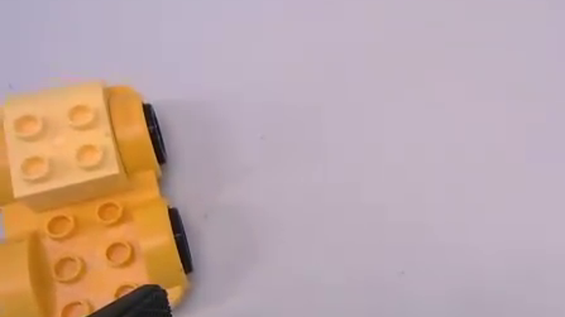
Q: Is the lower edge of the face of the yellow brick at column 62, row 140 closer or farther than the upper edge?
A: closer
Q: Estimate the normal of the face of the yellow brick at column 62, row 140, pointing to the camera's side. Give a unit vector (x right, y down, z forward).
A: (0.10, -0.33, -0.94)
